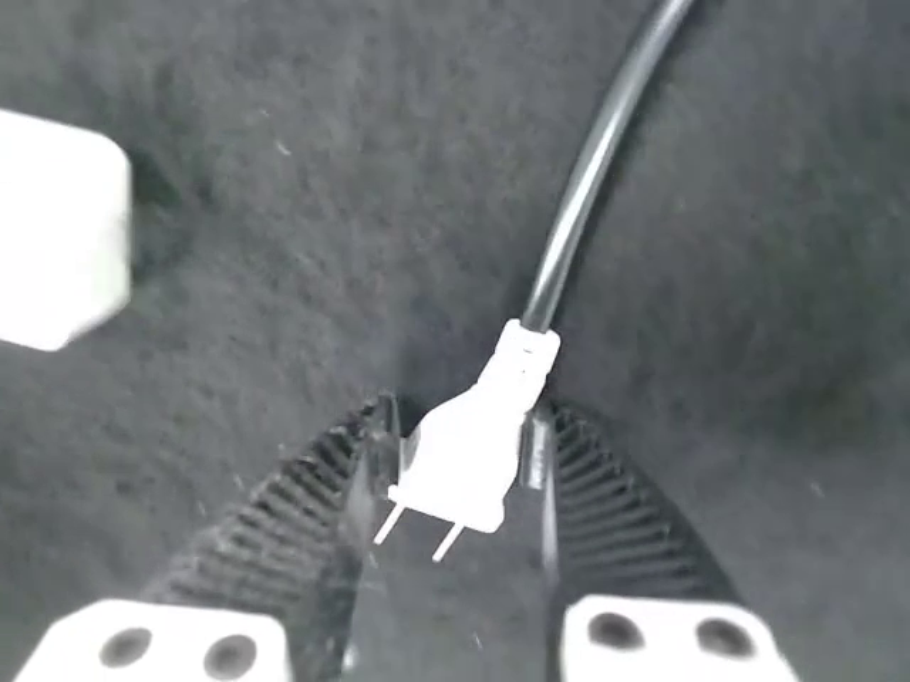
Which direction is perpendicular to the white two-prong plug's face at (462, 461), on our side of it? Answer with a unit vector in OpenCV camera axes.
[-0.22, 0.19, -0.96]
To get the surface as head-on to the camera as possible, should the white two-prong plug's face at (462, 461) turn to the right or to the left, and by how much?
Turn it to the right by 13 degrees
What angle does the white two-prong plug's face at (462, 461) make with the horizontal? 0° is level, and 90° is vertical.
18 degrees
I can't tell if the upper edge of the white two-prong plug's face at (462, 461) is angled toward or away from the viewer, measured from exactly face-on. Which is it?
Toward the viewer
